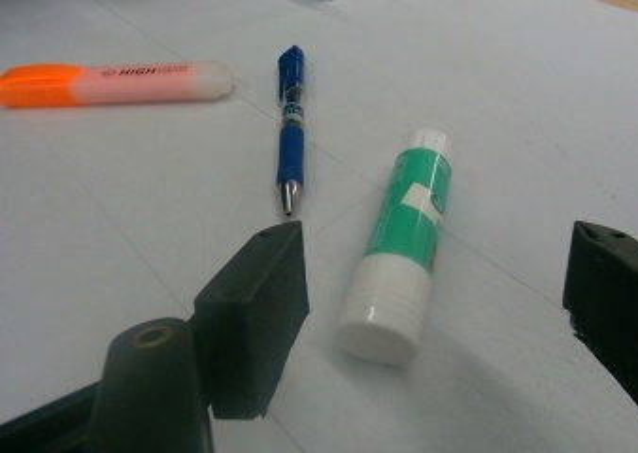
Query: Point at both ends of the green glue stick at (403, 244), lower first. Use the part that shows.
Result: (369, 359) and (437, 131)
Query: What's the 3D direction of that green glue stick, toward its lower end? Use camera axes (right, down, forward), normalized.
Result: (-0.35, 0.73, -0.59)
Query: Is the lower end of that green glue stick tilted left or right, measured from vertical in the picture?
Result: left
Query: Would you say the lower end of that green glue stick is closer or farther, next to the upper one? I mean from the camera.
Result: closer
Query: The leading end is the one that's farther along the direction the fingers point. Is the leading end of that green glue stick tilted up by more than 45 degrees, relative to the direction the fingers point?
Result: no
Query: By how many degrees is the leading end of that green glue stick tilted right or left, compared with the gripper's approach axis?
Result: right by 16 degrees
